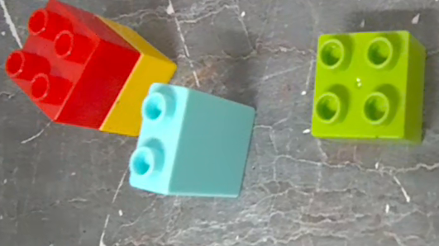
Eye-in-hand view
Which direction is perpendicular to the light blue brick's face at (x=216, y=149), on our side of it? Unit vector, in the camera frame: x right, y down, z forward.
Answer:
x=0.71, y=0.13, z=-0.69
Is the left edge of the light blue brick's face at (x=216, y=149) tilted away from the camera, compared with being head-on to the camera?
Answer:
No
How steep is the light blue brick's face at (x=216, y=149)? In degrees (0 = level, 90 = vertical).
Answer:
85 degrees
